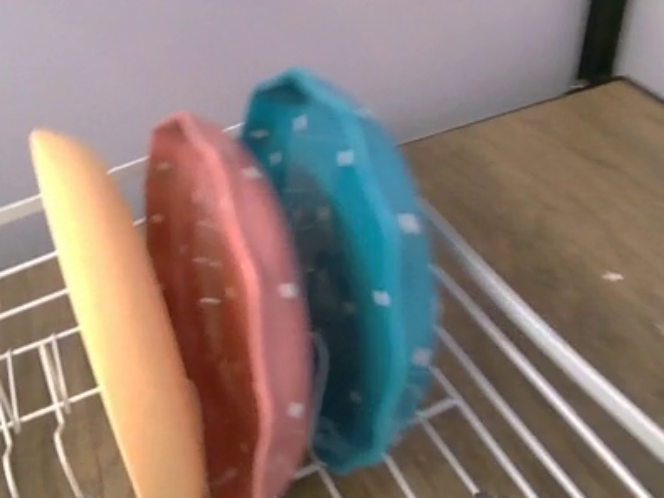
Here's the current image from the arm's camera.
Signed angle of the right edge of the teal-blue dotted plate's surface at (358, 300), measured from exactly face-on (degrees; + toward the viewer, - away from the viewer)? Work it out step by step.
Normal (right, down, forward): (-0.93, 0.02, -0.38)
Result: 66
